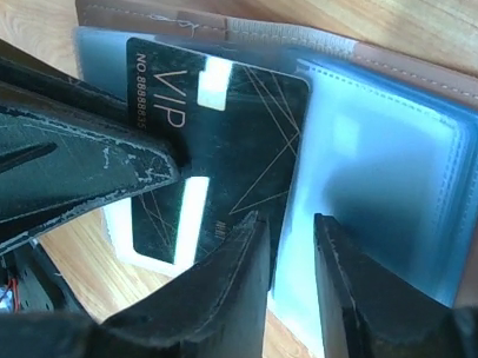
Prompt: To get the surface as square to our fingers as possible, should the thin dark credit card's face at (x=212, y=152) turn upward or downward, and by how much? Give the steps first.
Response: Normal (right, down, forward): x=-0.36, y=0.46, z=-0.82
Fingers: x=0.08, y=-0.79, z=0.61
Result: turn it downward by 24°

